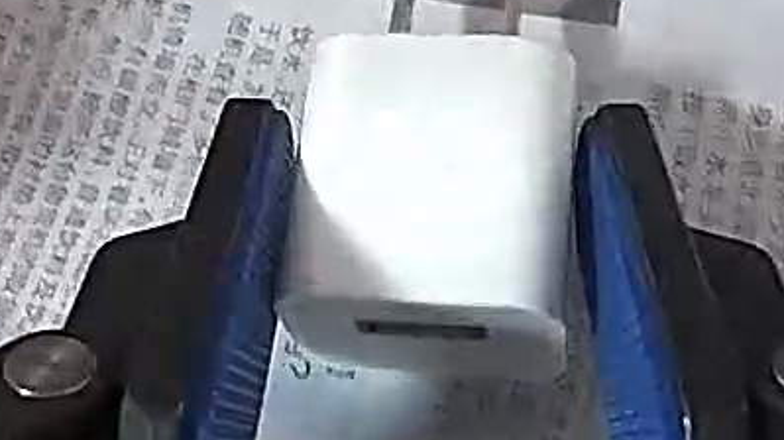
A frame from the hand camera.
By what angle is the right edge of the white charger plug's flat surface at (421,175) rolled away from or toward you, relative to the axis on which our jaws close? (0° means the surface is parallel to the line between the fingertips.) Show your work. Normal (right, down, forward): x=-0.16, y=-0.28, z=-0.95
Line between the fingertips: x=1.00, y=0.01, z=-0.03
Result: 7 degrees toward
